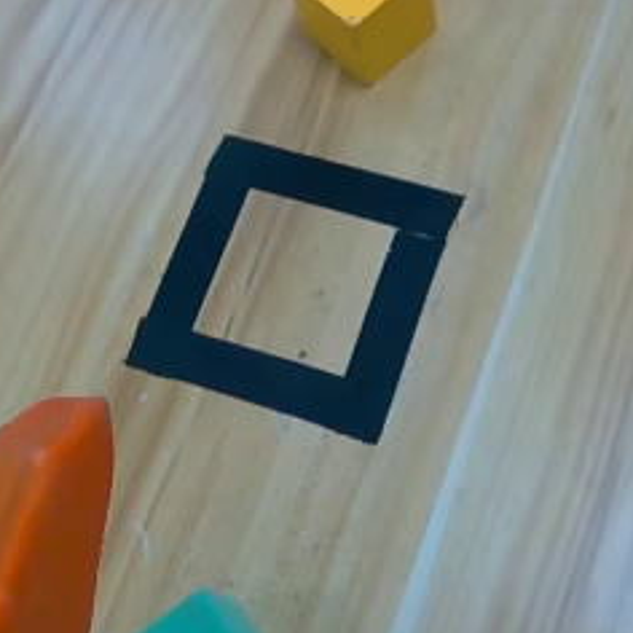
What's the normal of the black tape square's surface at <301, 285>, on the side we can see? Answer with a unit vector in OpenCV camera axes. [-0.20, -0.35, -0.91]
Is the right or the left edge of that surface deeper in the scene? The left edge
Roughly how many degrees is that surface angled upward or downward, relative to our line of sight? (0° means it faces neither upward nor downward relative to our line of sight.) Upward by 23°
